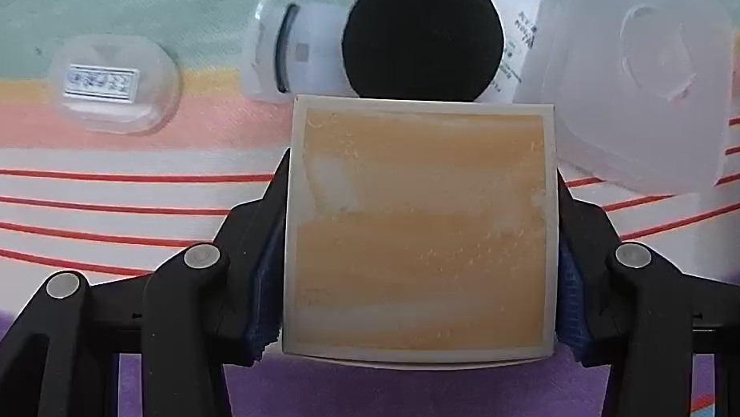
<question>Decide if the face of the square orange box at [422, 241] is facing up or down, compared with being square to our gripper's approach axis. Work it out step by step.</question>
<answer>Normal (right, down, forward): (-0.04, -0.06, -1.00)
Fingers: (0.07, -0.57, 0.82)
Result: up</answer>
